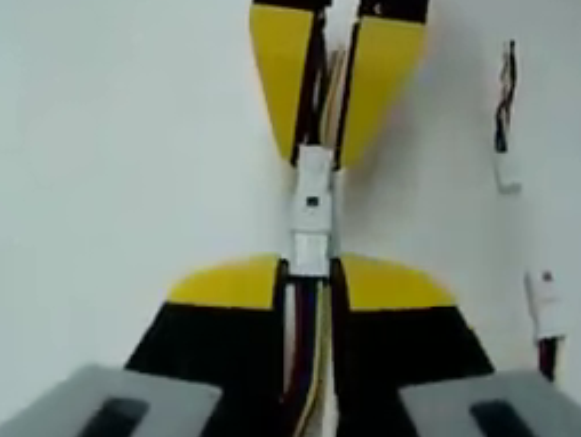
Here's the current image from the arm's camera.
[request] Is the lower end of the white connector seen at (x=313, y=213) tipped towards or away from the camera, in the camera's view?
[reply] Towards the camera.
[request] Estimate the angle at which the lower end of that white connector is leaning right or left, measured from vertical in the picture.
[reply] Left by 2 degrees.
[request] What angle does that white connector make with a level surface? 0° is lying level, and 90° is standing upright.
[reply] 9 degrees.
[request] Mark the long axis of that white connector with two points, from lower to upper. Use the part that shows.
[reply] (x=311, y=278) and (x=316, y=147)
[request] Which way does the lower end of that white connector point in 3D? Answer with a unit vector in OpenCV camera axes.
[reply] x=-0.06, y=0.91, z=-0.42
